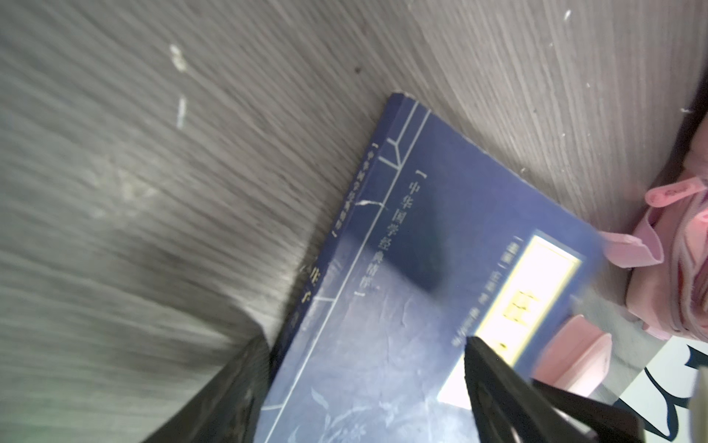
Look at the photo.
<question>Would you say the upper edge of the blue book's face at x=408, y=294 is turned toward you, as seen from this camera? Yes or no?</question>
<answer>yes</answer>
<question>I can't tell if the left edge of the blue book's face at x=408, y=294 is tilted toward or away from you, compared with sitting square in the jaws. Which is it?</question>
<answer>toward</answer>
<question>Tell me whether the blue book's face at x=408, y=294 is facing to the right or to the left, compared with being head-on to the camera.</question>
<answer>right</answer>
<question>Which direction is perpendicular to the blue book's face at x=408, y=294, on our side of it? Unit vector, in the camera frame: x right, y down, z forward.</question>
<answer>[0.25, 0.35, -0.90]</answer>
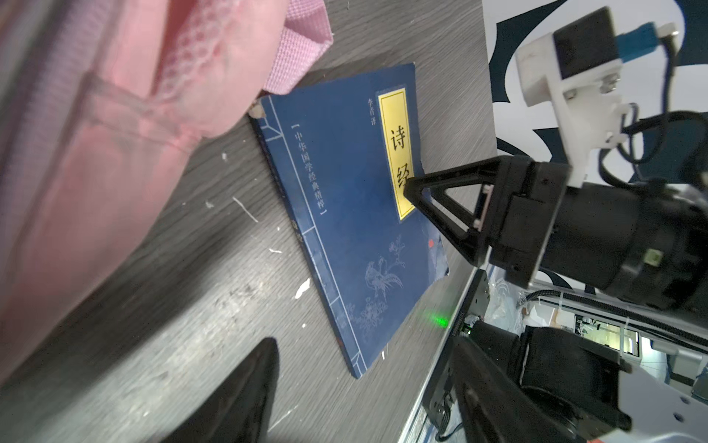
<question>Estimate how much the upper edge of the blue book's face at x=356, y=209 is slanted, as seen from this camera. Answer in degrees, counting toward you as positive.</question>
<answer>8</answer>
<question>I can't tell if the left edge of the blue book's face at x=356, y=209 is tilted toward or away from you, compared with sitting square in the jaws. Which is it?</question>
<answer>toward</answer>
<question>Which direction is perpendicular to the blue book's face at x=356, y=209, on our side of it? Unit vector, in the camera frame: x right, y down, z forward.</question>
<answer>[0.68, 0.14, -0.72]</answer>
